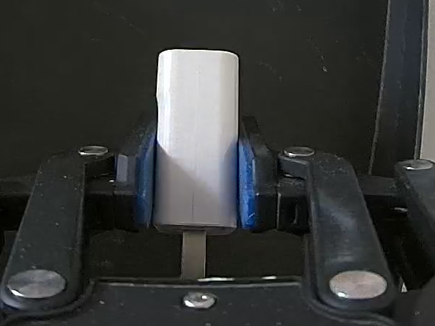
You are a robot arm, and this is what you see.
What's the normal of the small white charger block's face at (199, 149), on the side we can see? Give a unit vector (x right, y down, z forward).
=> (0.05, -0.27, -0.96)
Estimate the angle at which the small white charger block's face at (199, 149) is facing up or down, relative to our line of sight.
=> Up by 17 degrees.
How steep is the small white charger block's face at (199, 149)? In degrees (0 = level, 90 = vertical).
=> 7 degrees.
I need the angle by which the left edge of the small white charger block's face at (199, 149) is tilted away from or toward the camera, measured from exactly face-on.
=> Toward by 1 degree.
